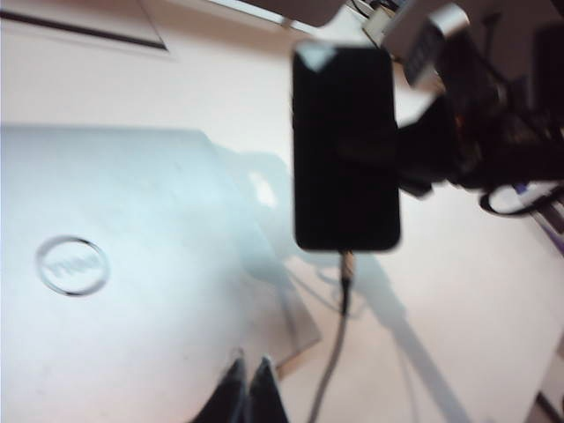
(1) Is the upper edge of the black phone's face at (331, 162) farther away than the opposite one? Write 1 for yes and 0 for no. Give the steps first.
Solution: Normal (right, down, forward): x=-0.03, y=-0.16, z=-0.99
Result: 1
